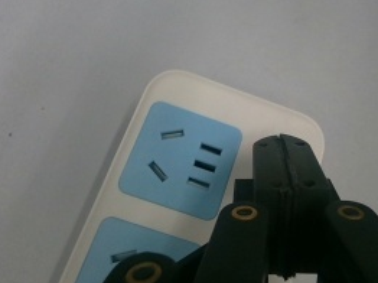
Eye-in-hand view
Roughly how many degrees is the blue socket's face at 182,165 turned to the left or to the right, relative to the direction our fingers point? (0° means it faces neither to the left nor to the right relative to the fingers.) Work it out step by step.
Normal (right, down, forward): x=-0.03, y=-0.24, z=-0.97
Fingers: x=0.18, y=-0.30, z=0.94
Result: 10 degrees to the right
